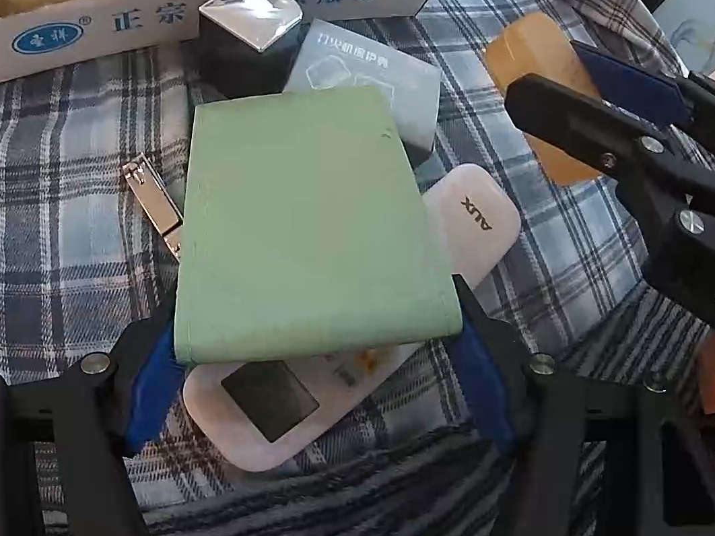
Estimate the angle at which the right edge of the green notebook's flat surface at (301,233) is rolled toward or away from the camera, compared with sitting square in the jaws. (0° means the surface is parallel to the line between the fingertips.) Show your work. Normal (right, down, forward): [0.05, -0.46, -0.89]
Line between the fingertips: [0.99, -0.01, 0.10]
Result: toward the camera by 2°
